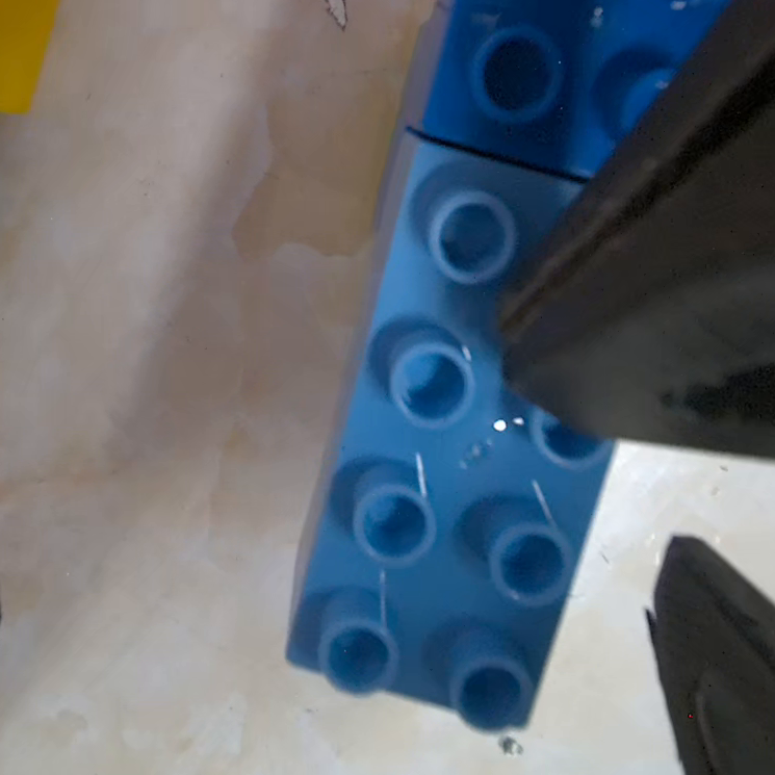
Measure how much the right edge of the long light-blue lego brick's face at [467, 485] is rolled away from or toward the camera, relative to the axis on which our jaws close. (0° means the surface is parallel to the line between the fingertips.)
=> 5° toward the camera
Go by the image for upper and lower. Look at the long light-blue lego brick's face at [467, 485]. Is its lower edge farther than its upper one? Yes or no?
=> Yes
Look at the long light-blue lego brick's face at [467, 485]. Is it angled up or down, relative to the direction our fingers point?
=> Up
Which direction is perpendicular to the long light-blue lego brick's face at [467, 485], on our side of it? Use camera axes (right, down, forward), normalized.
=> [0.02, 0.35, -0.94]
